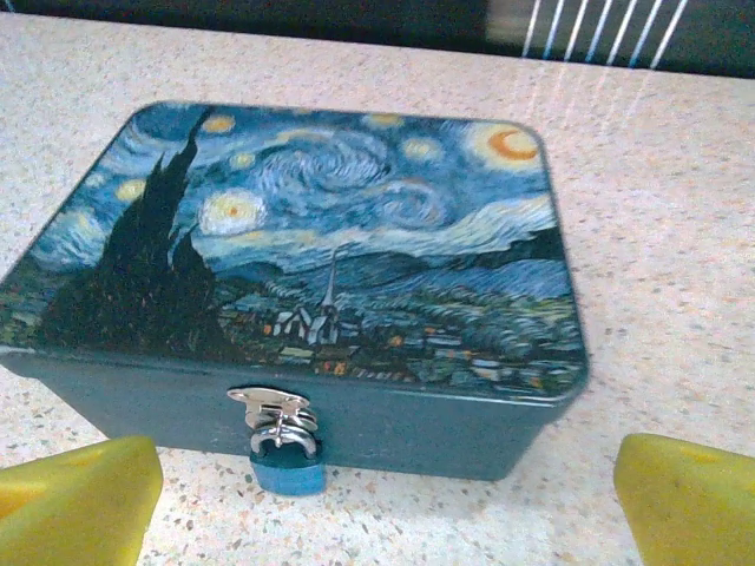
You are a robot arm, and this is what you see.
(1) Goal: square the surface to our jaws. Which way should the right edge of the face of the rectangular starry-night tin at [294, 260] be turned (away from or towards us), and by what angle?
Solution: Turn it 2° towards us.
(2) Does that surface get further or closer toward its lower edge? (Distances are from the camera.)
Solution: Closer.
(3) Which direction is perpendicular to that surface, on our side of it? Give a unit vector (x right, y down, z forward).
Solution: x=0.01, y=-0.62, z=-0.78
